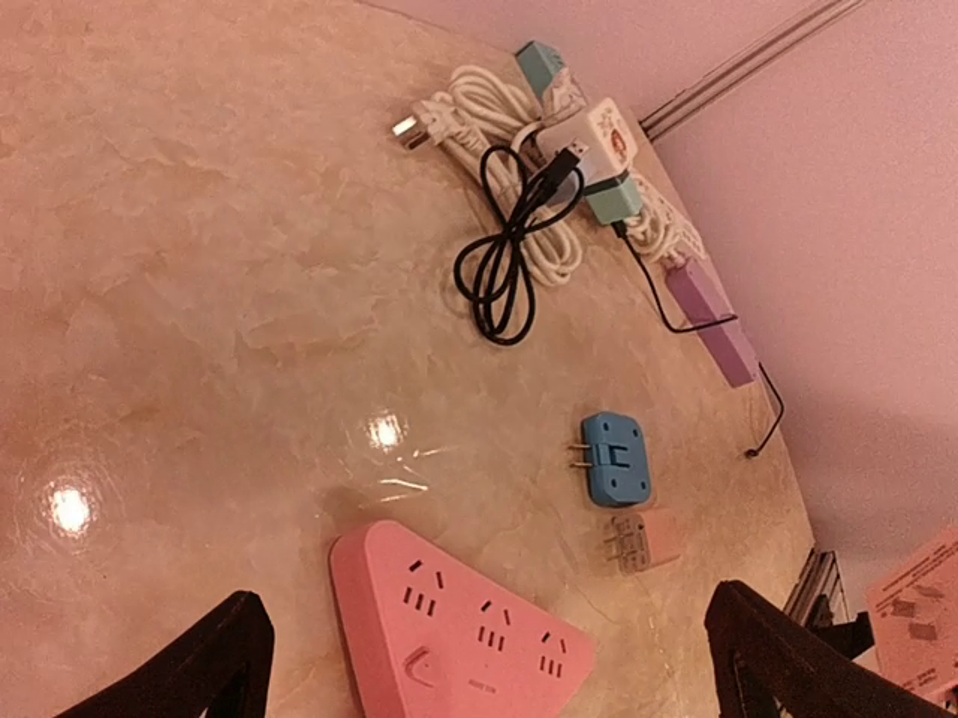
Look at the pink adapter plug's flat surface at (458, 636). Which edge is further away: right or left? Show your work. Normal (right, down, forward): x=0.66, y=-0.49, z=-0.56
Result: right
